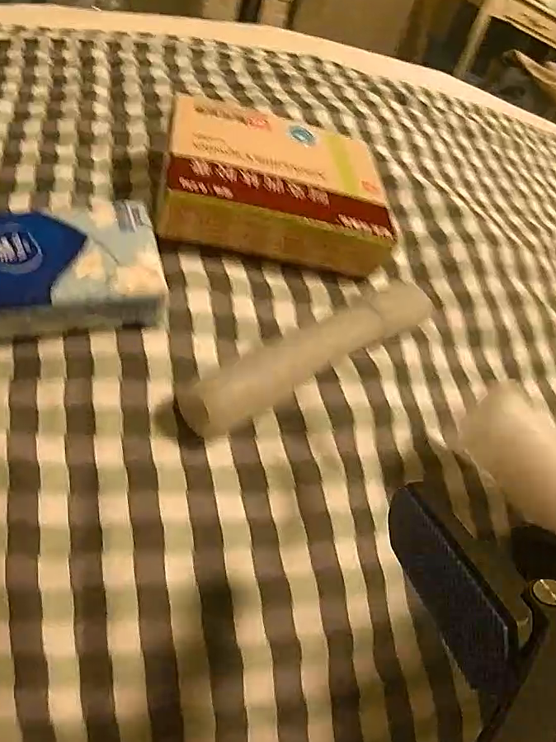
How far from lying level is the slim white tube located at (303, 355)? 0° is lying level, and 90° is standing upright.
1°

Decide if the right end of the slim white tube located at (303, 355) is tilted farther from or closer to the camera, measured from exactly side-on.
farther

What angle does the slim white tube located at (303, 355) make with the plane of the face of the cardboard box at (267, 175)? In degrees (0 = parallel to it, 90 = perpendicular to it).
0°

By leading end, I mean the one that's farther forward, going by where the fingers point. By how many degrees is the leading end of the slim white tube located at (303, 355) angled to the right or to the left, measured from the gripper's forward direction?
59° right

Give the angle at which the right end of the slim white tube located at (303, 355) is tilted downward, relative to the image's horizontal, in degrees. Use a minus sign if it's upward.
-30

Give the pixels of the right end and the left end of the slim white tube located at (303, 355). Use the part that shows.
(421, 286) and (183, 421)

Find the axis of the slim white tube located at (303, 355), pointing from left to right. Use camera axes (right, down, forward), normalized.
(0.73, -0.41, 0.55)

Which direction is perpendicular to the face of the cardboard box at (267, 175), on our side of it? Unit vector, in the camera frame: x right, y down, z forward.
(0.38, -0.42, -0.82)

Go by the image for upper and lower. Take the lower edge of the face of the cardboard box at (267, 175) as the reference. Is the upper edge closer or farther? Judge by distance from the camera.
farther

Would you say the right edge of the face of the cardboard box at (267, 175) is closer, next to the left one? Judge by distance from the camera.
no

